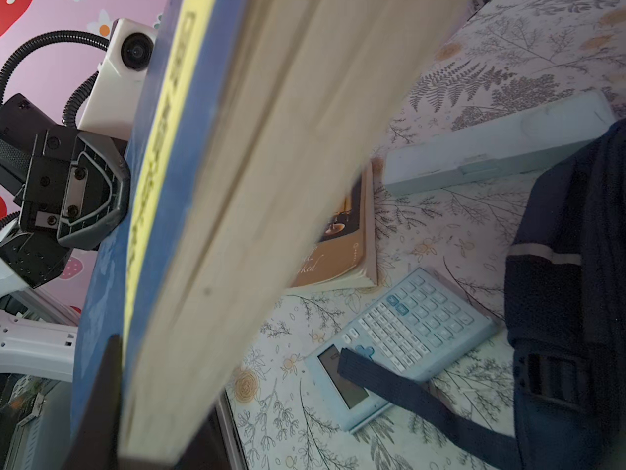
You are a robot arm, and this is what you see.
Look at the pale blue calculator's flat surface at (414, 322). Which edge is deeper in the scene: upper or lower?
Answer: the upper edge
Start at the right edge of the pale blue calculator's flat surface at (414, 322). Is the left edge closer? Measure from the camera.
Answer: no
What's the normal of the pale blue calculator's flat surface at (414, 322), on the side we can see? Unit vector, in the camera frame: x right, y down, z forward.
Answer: (-0.52, -0.58, -0.62)
